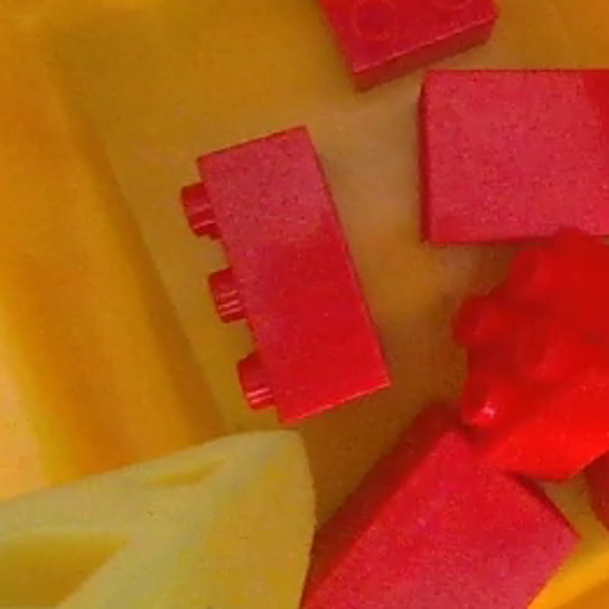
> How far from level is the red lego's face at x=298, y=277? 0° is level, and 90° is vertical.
2 deg
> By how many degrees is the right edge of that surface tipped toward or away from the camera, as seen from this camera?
6 deg toward
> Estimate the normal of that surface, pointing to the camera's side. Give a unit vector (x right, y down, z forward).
(-0.11, 0.06, -0.99)
